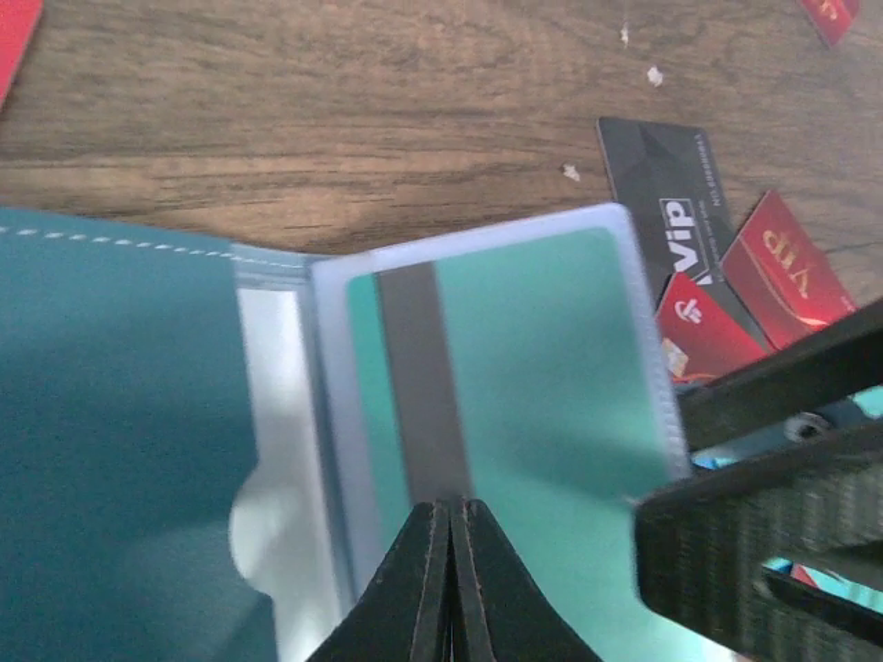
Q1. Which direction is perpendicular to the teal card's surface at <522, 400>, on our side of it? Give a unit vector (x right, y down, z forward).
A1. (-0.08, -0.19, -0.98)

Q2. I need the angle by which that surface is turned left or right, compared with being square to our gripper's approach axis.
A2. left by 4°

